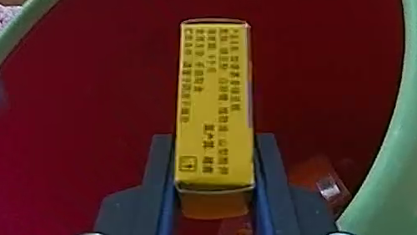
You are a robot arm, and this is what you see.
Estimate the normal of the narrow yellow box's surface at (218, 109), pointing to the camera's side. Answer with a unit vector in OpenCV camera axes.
x=-0.03, y=-0.51, z=-0.86
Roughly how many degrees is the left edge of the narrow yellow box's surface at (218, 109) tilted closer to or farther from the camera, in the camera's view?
1 degree farther.
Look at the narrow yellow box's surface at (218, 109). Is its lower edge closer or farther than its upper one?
Closer.
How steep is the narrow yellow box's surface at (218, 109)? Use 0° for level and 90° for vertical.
26 degrees.
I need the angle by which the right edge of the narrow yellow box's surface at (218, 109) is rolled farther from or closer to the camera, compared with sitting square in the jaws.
2 degrees closer.
